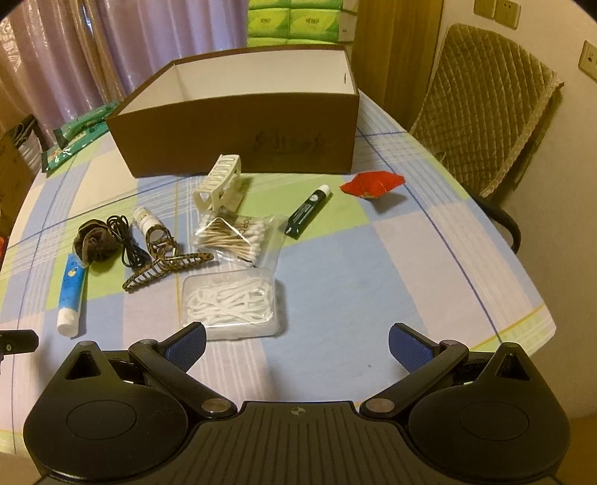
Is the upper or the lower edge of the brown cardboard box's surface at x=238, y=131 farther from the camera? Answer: the lower edge
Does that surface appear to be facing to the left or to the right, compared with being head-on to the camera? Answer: to the left
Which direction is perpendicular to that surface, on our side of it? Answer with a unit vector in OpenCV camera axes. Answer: x=-0.08, y=0.82, z=-0.56
